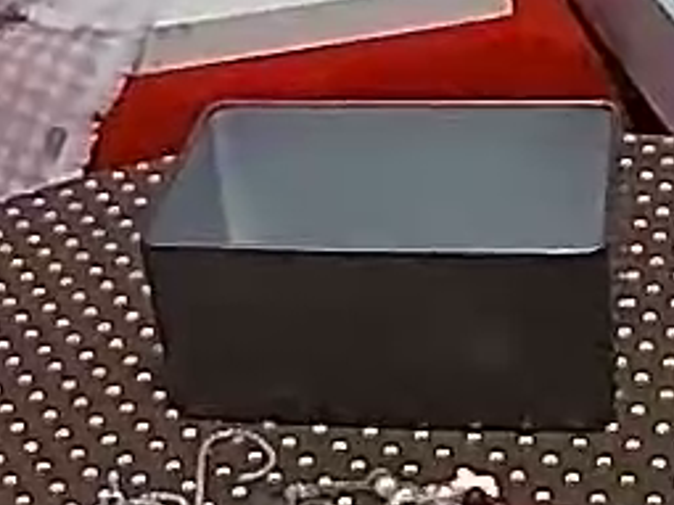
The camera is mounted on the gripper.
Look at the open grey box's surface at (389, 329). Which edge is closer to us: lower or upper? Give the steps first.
Normal (right, down, forward): x=-0.19, y=0.54, z=-0.82
Result: The upper edge
